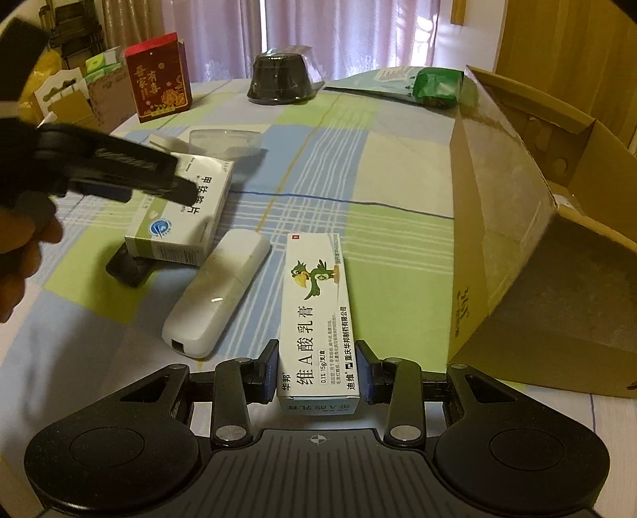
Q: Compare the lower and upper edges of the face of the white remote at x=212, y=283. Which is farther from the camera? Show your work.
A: Normal (right, down, forward): [0.00, -0.70, -0.72]
Result: the upper edge
